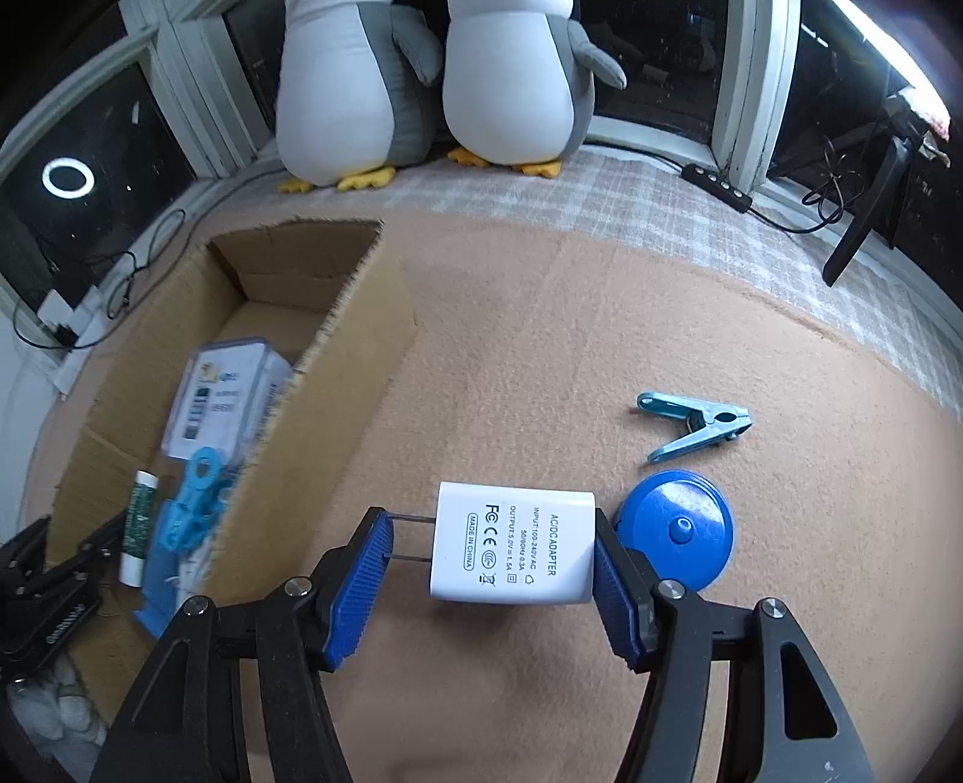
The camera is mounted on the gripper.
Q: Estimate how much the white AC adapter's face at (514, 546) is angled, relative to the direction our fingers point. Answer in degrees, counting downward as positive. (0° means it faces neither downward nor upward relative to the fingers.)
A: -38
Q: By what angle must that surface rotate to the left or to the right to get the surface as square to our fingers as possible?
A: Turn it 2 deg to the left.
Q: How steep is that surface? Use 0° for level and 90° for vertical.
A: 8 deg.
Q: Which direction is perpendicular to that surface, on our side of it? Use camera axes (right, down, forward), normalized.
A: x=0.02, y=-0.46, z=-0.89
